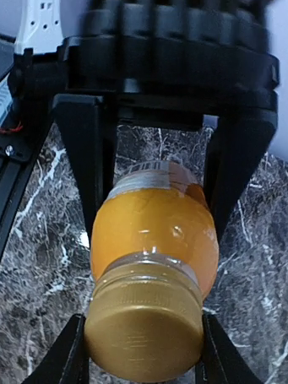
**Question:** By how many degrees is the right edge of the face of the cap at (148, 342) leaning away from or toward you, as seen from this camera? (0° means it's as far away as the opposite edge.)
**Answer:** Toward by 2 degrees

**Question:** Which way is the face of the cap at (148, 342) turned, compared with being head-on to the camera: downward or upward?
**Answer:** Down

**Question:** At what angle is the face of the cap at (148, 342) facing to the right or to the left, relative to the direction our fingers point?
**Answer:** Left by 2 degrees

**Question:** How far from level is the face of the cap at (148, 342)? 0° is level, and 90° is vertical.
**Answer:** 48 degrees

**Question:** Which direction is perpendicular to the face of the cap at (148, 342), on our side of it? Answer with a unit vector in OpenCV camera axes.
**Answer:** x=-0.03, y=0.21, z=-0.98

